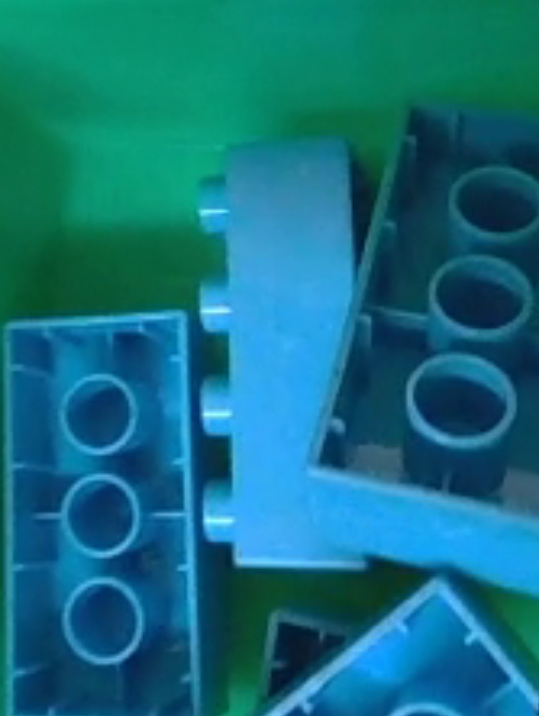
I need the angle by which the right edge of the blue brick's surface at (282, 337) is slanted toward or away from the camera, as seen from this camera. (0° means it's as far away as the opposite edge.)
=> 13° toward
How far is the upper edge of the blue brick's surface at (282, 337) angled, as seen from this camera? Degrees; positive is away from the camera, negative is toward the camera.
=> 7
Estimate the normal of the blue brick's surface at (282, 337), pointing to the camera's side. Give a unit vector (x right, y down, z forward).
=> (-0.24, -0.10, -0.97)
